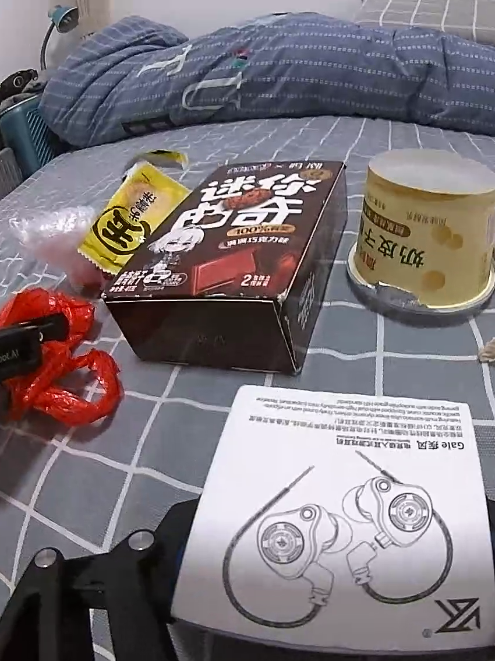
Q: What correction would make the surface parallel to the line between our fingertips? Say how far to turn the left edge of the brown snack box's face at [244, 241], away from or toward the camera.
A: Turn it toward the camera by 1 degree
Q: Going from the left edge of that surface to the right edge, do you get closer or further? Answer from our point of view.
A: Closer
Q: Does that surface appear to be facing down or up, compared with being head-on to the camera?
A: Up
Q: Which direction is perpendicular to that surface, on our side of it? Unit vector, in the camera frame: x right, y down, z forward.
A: [-0.22, -0.69, -0.69]
